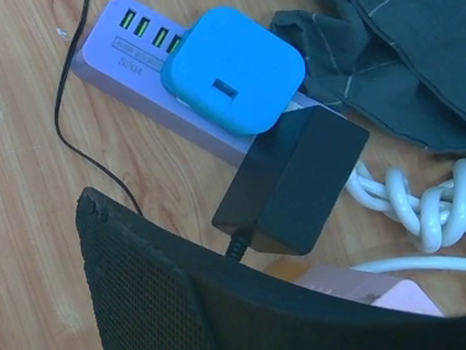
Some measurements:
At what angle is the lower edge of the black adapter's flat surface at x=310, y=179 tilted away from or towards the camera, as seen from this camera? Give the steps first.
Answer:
Normal (right, down, forward): [0.42, -0.05, -0.91]
Result: 3° towards the camera
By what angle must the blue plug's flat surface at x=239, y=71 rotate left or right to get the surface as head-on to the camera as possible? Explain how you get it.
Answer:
Normal (right, down, forward): [0.43, 0.00, -0.90]
Result: turn it 26° left
